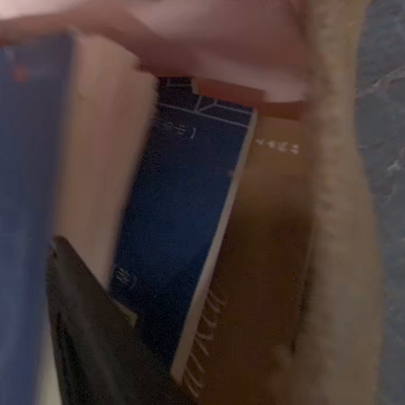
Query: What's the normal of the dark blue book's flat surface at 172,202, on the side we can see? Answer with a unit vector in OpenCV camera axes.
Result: x=-0.16, y=-0.22, z=-0.96
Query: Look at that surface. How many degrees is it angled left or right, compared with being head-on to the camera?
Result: Left by 12°.
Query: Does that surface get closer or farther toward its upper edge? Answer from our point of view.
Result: Farther.
